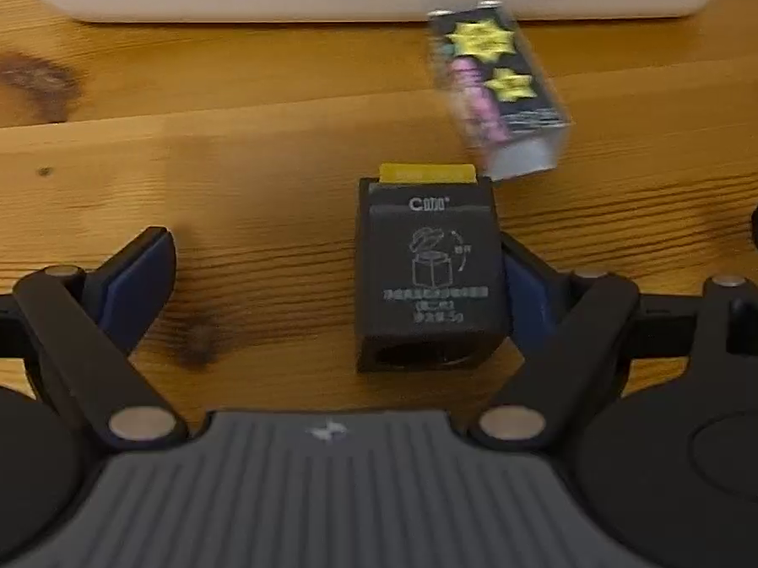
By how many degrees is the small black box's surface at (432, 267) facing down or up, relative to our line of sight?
up by 23 degrees
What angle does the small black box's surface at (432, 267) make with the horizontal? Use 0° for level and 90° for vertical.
2 degrees
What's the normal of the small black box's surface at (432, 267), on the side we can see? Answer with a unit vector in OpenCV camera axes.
x=0.05, y=-0.36, z=-0.93
